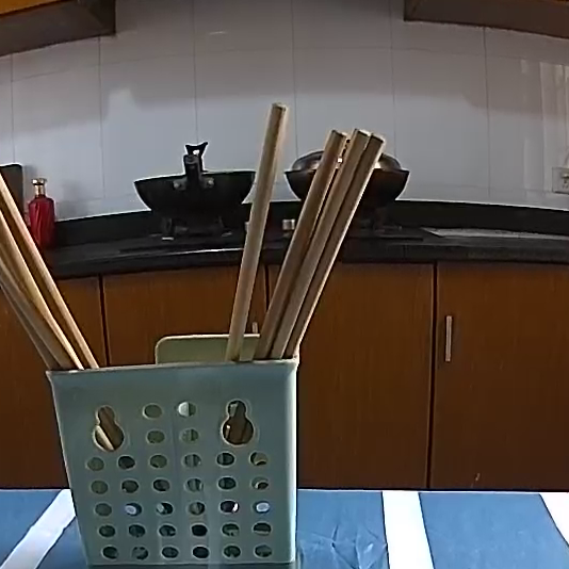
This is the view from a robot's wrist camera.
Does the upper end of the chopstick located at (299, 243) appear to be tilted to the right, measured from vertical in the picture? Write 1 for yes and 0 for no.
1
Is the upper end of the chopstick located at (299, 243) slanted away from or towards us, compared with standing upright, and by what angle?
towards by 18°
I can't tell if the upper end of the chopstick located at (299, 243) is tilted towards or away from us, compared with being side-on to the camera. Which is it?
towards
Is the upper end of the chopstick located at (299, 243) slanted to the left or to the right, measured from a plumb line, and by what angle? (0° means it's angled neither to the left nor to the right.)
right by 19°
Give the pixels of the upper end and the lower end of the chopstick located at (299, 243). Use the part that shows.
(339, 131) and (260, 357)
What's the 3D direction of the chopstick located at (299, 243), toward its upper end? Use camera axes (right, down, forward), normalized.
x=0.29, y=-0.87, z=-0.39
